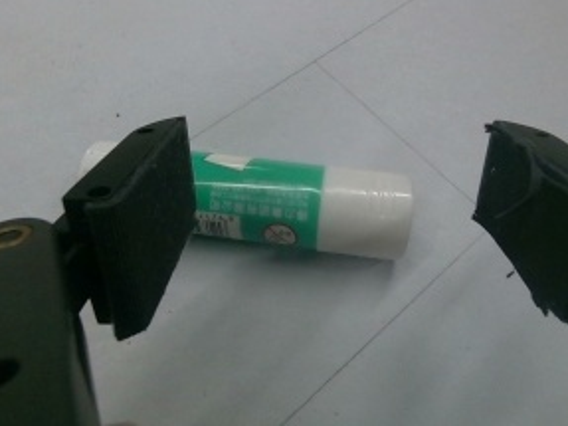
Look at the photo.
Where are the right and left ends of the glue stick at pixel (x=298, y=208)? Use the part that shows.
(x=410, y=226) and (x=185, y=189)
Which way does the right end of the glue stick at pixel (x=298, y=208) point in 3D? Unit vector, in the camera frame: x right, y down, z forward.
(0.98, 0.16, -0.06)
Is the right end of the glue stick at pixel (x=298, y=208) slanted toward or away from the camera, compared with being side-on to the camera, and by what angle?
2 degrees toward.
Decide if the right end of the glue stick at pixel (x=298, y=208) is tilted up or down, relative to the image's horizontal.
Down.
